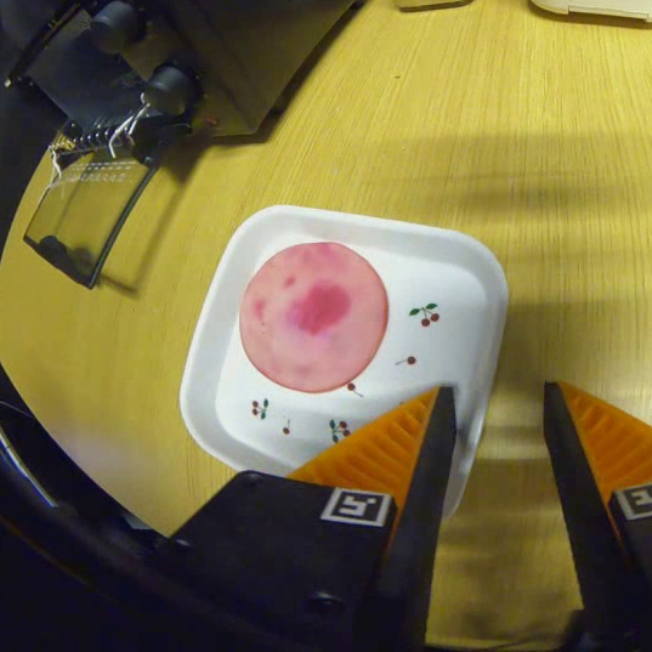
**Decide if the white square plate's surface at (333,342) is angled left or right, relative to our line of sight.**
left

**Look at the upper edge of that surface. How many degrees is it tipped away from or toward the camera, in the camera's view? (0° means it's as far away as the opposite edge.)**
6 degrees away

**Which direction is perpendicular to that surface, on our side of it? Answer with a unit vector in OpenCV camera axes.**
(-0.49, -0.14, -0.86)

